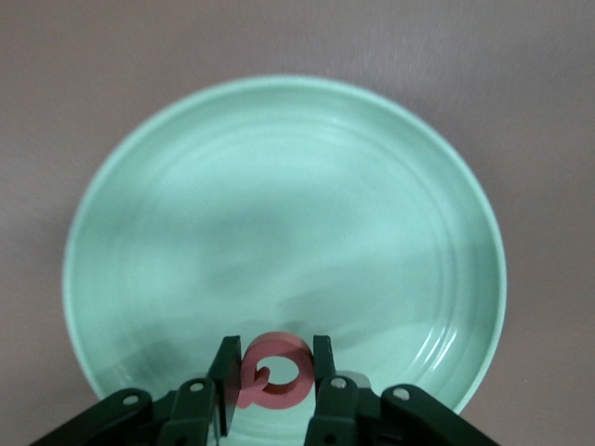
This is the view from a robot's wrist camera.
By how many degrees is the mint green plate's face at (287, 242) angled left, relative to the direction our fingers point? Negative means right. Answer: 1
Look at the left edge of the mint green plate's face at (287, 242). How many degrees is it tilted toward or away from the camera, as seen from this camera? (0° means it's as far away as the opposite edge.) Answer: Away from the camera by 2 degrees.
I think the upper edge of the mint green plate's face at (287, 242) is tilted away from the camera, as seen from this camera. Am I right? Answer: Nope.
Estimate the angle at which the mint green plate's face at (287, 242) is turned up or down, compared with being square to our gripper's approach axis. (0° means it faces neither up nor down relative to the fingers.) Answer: Down by 5 degrees.
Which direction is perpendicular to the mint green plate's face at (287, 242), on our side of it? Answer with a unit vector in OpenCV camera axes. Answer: x=-0.01, y=0.19, z=-0.98
